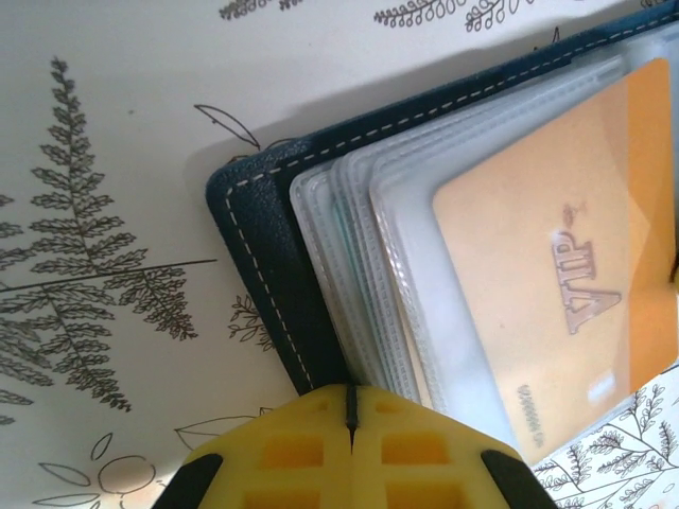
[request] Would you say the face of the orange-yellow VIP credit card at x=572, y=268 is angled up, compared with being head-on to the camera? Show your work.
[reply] Normal (right, down, forward): x=0.30, y=0.34, z=-0.89
Result: no
